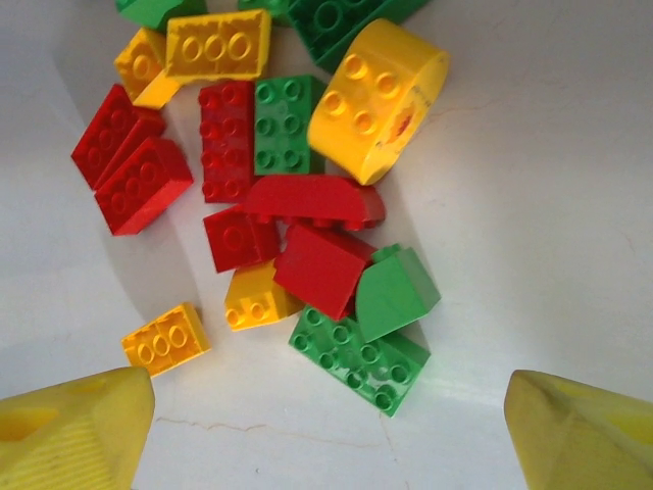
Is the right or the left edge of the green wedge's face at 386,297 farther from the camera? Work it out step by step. Normal (right, down, forward): (-0.42, 0.08, -0.91)
Result: Left
